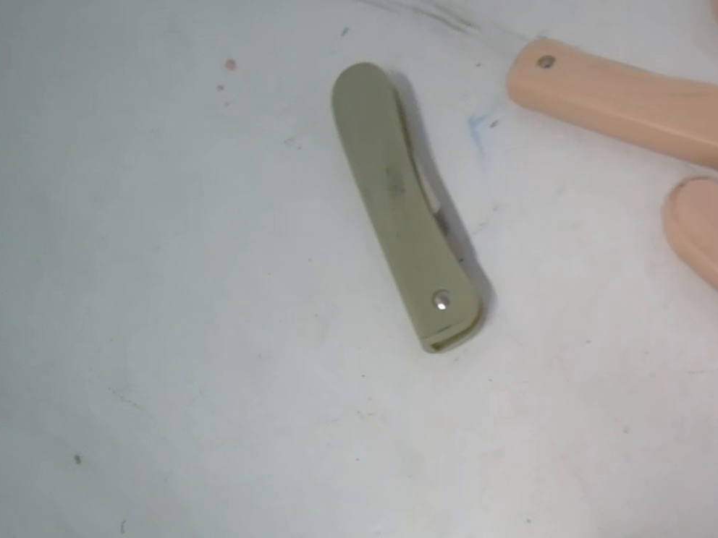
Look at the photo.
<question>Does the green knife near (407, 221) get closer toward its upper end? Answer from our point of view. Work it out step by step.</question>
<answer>Ends: upper (344, 66); lower (457, 345)
Axis, lower to upper (right, down, forward): (-0.23, -0.76, 0.61)
Result: No</answer>
